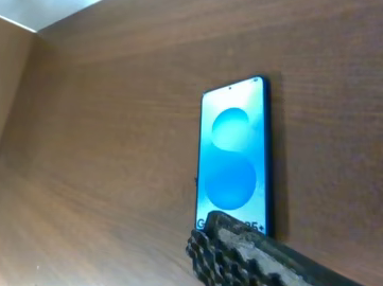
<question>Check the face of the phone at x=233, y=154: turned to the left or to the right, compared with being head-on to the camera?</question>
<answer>Left</answer>
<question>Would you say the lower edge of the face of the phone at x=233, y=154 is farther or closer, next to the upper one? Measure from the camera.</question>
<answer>Closer</answer>
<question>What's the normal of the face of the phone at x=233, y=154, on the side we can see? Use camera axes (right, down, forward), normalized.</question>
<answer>[-0.68, -0.26, -0.68]</answer>
